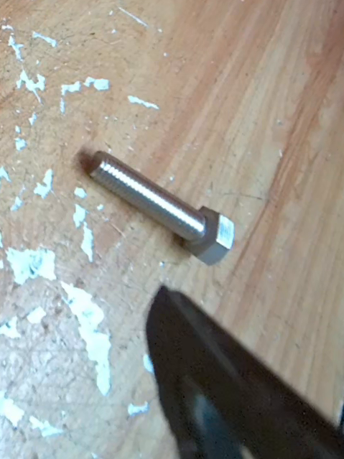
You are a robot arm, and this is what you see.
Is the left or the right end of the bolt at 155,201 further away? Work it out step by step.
Ends: right 229,251; left 91,158
Axis, left to right (right, down, forward): (0.74, 0.46, 0.49)
Result: Right

